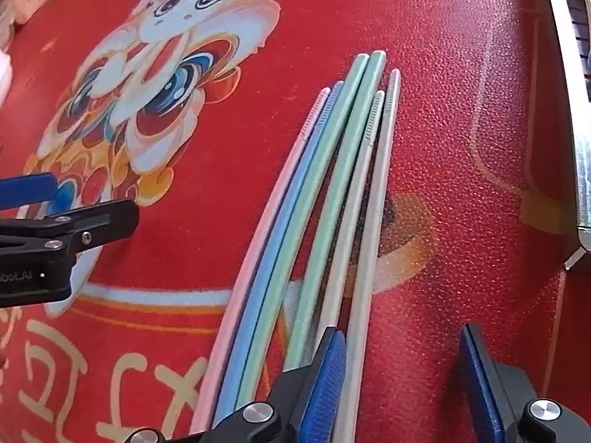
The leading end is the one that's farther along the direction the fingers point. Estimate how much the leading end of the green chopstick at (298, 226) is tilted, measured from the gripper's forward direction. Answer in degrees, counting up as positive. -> 57
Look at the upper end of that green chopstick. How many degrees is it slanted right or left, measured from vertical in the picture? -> 20° right
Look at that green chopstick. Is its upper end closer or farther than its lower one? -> farther
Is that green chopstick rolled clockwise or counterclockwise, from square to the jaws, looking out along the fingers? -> clockwise
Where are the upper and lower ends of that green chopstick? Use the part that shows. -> (373, 47) and (240, 410)
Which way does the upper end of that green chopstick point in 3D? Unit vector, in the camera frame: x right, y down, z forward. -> [0.34, -0.90, 0.28]
